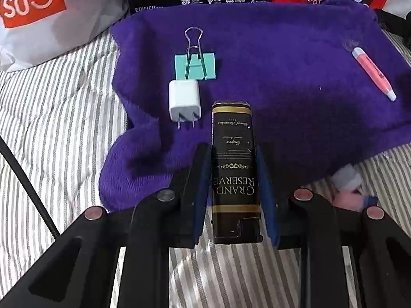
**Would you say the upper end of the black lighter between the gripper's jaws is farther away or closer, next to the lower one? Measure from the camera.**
farther away

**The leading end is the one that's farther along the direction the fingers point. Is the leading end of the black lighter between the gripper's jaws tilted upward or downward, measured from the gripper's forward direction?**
upward

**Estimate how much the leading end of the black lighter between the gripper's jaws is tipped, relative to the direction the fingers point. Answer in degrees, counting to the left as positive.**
2

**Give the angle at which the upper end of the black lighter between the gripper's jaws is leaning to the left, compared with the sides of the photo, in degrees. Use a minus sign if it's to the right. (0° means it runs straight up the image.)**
2

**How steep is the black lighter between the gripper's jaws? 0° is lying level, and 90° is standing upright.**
3°

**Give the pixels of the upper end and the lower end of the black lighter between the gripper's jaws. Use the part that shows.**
(231, 100) and (237, 244)

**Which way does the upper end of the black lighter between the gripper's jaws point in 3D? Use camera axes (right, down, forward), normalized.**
x=0.02, y=-0.91, z=0.42

